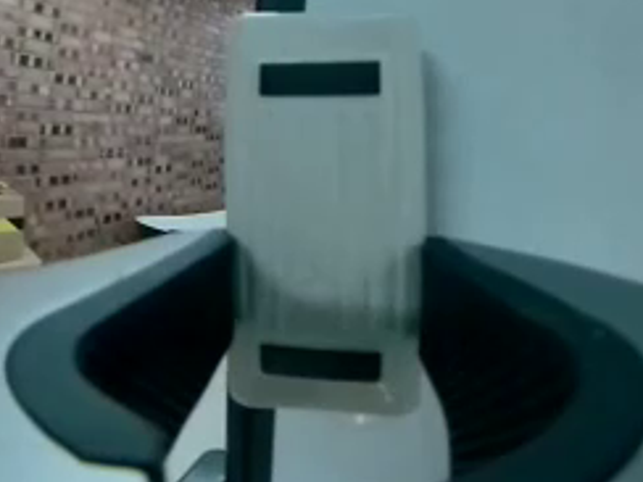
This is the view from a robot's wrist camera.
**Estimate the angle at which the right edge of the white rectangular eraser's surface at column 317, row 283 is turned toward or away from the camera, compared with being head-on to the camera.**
7 degrees toward the camera.

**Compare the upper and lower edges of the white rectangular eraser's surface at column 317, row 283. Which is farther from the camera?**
The lower edge.

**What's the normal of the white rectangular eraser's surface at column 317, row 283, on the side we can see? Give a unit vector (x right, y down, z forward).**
x=-0.10, y=0.36, z=-0.93

